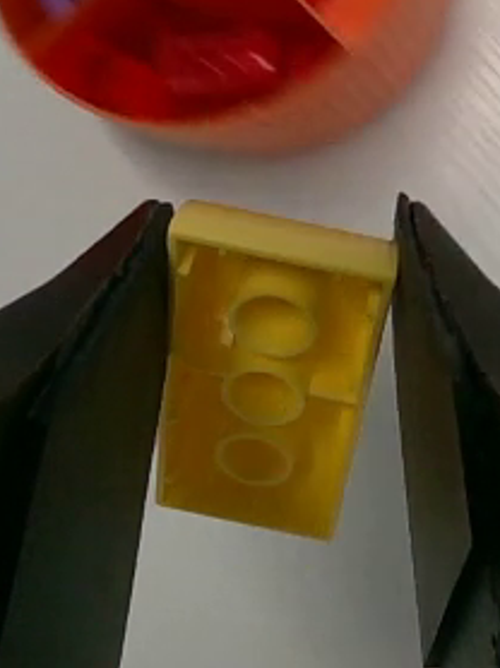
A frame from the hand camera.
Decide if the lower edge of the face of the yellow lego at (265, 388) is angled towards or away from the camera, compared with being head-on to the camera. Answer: away from the camera
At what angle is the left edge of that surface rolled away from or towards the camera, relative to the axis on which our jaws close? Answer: away from the camera by 2°
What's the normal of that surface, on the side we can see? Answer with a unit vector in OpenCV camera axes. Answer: x=-0.11, y=0.57, z=-0.82
